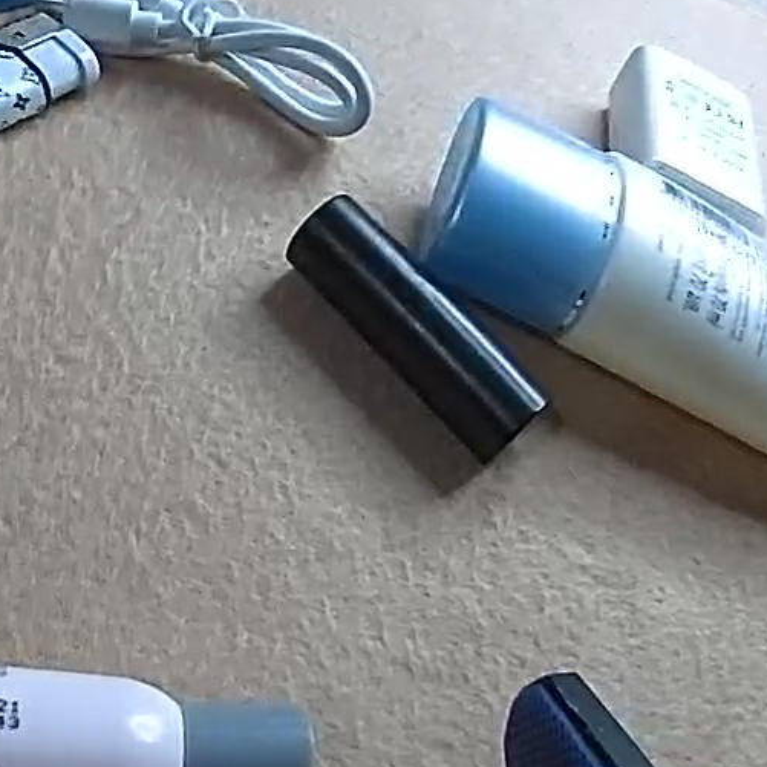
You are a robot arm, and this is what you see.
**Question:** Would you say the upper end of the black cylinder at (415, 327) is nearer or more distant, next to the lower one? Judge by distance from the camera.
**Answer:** more distant

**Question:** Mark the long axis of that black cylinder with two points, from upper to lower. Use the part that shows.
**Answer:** (308, 216) and (518, 440)

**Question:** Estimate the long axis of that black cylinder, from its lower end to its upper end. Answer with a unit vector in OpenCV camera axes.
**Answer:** x=-0.66, y=-0.73, z=0.18

